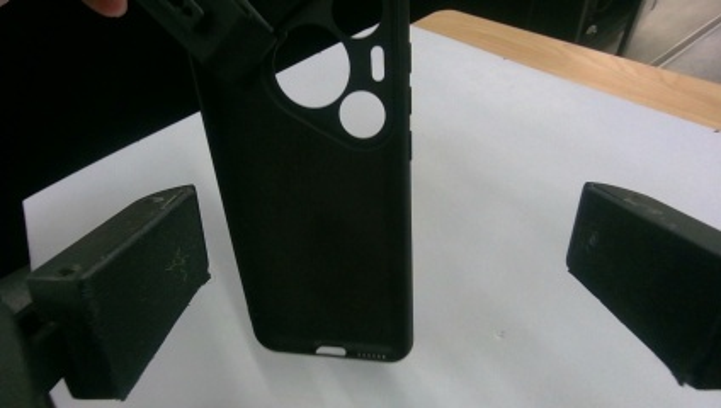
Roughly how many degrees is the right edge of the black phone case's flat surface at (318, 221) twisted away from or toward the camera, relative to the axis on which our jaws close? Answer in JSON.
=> {"direction": "toward", "degrees": 9}
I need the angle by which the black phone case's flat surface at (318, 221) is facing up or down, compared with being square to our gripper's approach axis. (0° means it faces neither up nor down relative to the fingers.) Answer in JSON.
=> {"direction": "down", "degrees": 6}
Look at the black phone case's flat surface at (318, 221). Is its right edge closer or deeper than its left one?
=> closer
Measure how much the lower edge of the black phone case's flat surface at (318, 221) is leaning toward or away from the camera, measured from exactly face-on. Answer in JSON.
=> {"direction": "away", "degrees": 27}
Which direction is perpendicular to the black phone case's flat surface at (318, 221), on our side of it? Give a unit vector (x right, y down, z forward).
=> x=-0.16, y=0.39, z=-0.91
